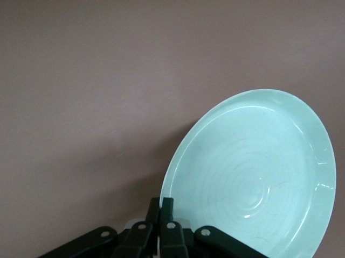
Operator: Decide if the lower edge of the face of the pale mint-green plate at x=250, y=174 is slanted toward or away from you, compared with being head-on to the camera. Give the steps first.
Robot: Normal (right, down, forward): x=0.25, y=0.11, z=-0.96
Result: Away.
